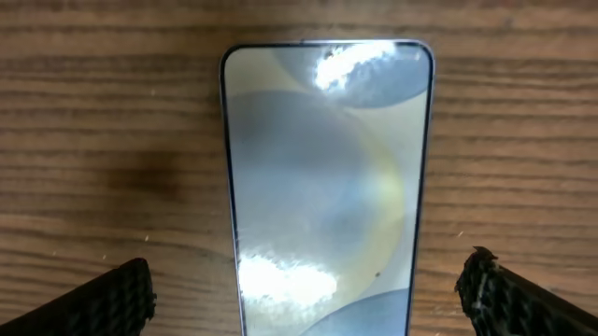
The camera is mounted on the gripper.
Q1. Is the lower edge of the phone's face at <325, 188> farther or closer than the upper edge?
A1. Farther.

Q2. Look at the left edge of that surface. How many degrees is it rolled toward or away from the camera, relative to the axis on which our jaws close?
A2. 2 degrees toward the camera.

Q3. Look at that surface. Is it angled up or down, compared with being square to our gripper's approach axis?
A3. Up.

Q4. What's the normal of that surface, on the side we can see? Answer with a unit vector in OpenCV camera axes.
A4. (0.02, 0.22, -0.98)

